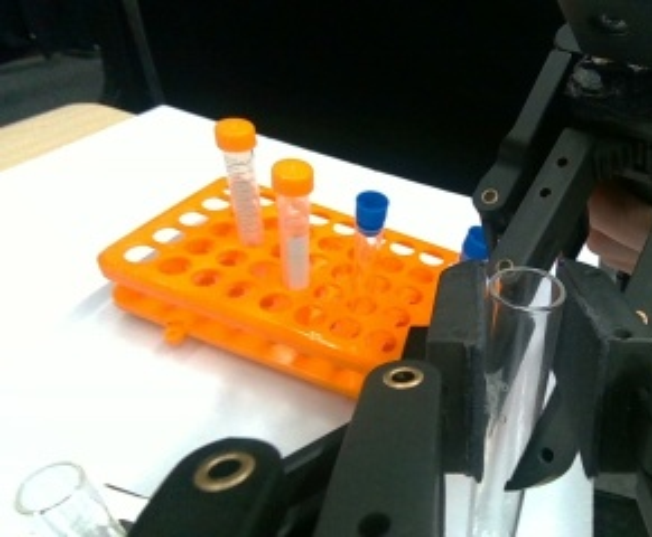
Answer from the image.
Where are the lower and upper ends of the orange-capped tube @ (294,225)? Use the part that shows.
(296,289) and (291,159)

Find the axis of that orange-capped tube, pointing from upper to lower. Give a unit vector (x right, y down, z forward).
x=-0.01, y=0.70, z=0.71

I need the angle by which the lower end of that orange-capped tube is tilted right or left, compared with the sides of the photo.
Right by 2 degrees.

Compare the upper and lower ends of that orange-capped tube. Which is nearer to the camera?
Upper.

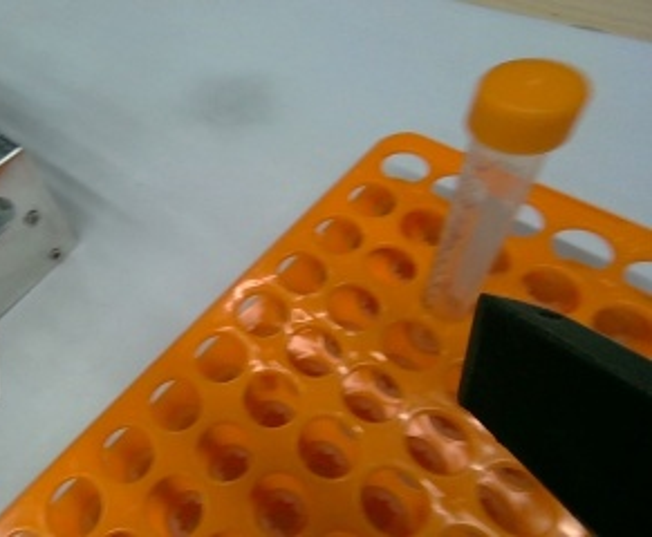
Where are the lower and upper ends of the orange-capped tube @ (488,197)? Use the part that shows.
(440,316) and (543,59)

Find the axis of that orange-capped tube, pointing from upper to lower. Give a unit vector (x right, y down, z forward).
x=-0.01, y=0.56, z=0.83

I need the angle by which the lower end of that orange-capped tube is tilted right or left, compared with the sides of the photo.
Left by 22 degrees.

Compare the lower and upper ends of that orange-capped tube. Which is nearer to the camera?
Upper.

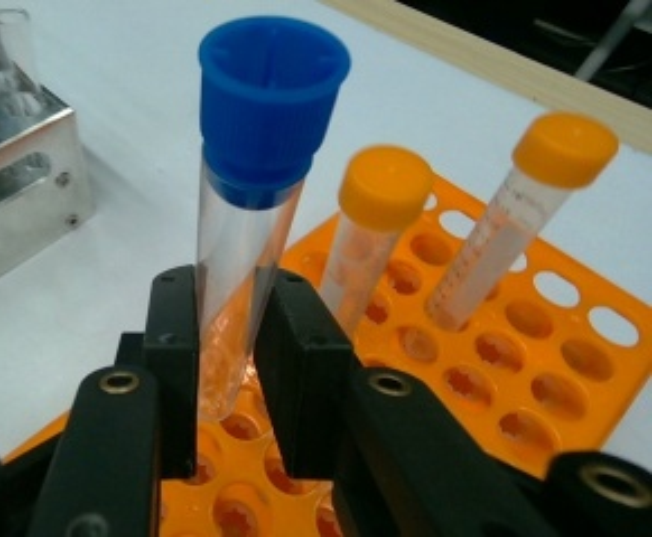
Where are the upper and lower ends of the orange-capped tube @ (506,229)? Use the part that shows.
(589,118) and (437,324)

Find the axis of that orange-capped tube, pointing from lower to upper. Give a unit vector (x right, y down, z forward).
x=0.18, y=-0.60, z=-0.78

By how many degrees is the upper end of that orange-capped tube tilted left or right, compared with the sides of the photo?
Right by 37 degrees.

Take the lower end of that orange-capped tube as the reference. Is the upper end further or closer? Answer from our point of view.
Closer.

